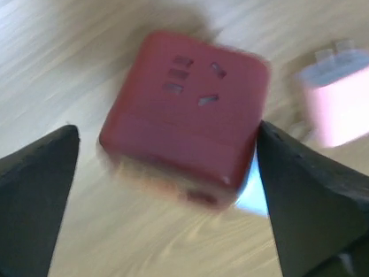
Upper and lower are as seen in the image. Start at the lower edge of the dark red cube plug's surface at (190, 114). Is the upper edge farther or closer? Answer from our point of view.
farther
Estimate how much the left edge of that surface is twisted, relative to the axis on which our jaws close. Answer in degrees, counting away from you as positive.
-2
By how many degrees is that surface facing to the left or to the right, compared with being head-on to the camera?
4° right
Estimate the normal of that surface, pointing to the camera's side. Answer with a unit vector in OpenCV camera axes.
(0.04, -0.39, -0.92)
